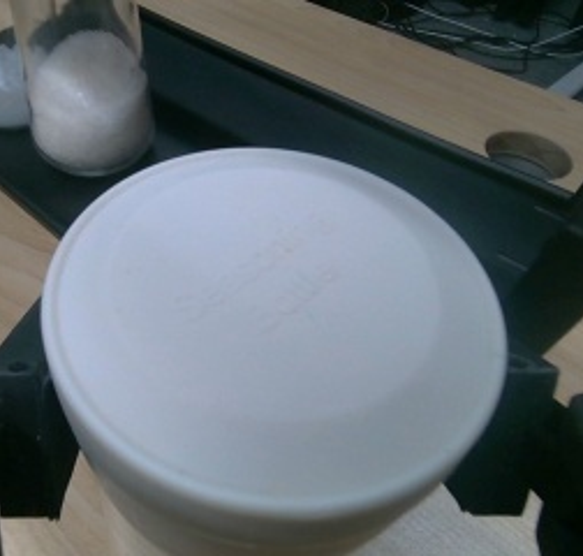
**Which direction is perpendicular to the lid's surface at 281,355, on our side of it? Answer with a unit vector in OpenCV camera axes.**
(0.16, -0.62, -0.77)

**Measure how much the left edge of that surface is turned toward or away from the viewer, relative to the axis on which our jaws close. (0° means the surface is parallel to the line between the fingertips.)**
0°

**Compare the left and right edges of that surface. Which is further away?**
Right

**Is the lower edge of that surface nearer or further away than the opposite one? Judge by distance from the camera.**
Nearer

